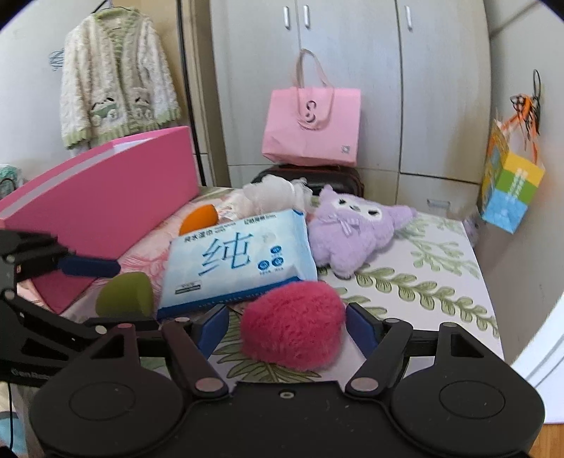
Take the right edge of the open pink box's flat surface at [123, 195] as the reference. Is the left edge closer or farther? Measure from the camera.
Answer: Closer
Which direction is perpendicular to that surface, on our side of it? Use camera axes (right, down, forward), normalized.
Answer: (0.94, 0.12, -0.31)
